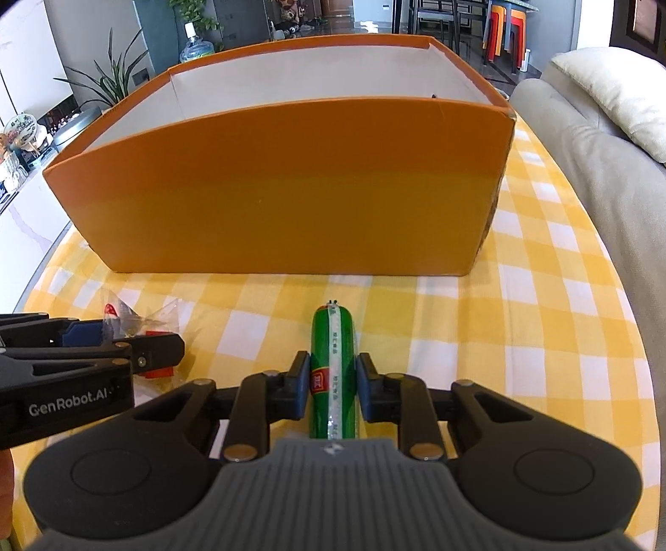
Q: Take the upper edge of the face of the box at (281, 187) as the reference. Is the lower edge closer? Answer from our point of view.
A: No.
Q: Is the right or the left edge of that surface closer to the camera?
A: Right.
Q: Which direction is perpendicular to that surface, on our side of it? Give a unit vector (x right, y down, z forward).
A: [-0.08, 0.78, -0.62]
